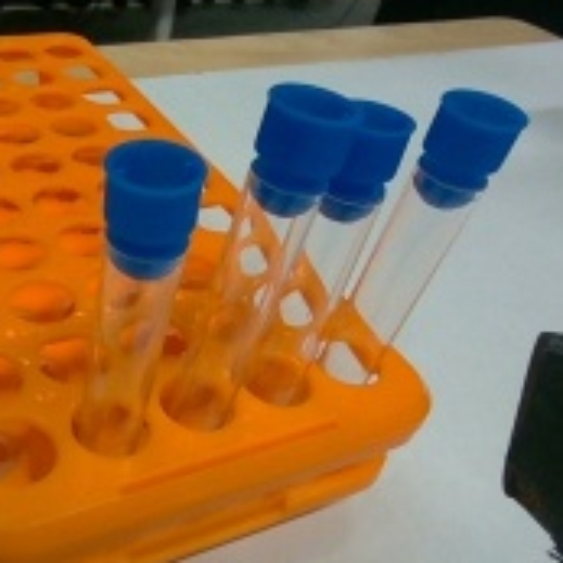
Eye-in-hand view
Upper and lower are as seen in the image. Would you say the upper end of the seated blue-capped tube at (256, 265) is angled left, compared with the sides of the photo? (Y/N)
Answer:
N
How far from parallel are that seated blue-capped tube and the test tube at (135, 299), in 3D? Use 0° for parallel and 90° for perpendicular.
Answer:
3°
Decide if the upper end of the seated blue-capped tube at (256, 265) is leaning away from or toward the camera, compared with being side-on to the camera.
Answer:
Toward
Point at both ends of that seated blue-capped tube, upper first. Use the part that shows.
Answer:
(327, 90) and (190, 427)
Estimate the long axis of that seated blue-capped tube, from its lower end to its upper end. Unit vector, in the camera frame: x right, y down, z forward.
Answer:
[0.31, -0.71, -0.63]
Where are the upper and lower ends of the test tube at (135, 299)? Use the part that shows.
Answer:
(167, 141) and (104, 454)
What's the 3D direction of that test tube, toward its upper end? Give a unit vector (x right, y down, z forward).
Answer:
[0.28, -0.70, -0.66]
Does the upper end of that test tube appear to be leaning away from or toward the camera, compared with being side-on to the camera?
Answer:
Toward
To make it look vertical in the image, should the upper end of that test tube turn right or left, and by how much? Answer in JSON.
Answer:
{"turn": "left", "degrees": 11}
